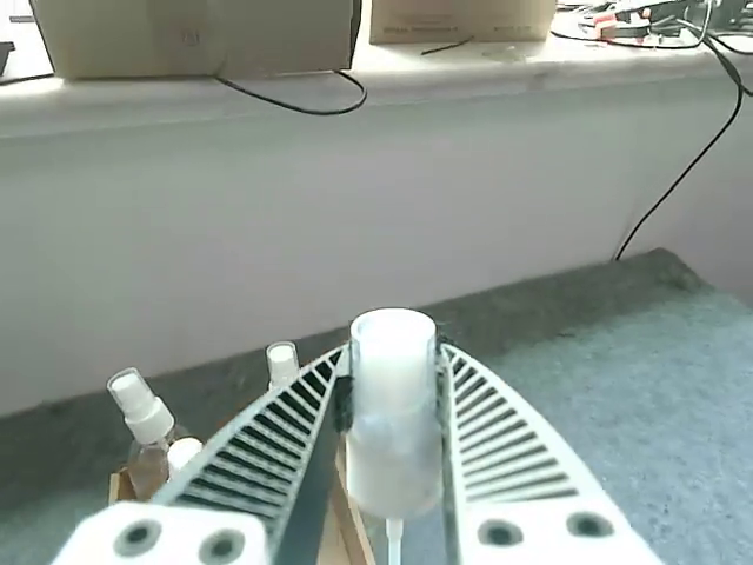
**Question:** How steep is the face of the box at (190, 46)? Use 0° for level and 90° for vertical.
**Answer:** 79°

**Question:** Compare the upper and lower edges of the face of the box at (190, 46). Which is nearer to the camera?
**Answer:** the upper edge

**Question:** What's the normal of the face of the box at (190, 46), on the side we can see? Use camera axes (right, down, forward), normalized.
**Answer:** x=0.26, y=0.73, z=-0.63

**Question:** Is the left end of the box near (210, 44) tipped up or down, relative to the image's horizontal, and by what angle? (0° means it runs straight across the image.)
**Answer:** 1° down

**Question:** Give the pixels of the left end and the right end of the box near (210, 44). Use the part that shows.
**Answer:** (41, 49) and (360, 41)

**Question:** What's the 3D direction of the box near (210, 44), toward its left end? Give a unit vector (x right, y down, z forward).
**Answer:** x=-0.96, y=0.13, z=-0.25

